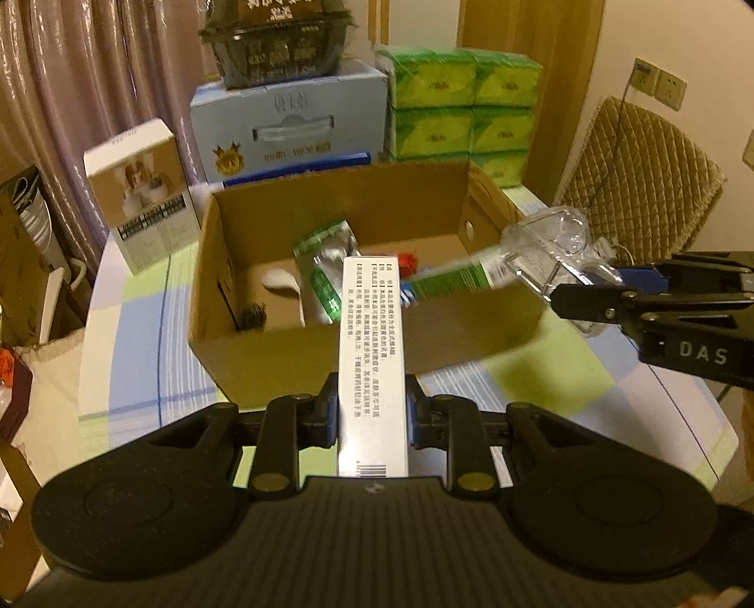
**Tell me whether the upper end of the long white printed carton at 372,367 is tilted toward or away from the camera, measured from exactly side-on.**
away

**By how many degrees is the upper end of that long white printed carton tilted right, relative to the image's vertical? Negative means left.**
-2

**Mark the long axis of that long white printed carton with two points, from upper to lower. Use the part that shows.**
369,256 and 375,477

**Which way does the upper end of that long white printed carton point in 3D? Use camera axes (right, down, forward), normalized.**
x=-0.03, y=-0.86, z=0.51

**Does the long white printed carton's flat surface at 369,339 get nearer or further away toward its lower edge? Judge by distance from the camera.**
nearer

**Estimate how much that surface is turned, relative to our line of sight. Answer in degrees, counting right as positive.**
1

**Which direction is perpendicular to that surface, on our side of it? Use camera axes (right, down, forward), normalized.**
x=0.03, y=-0.52, z=-0.85

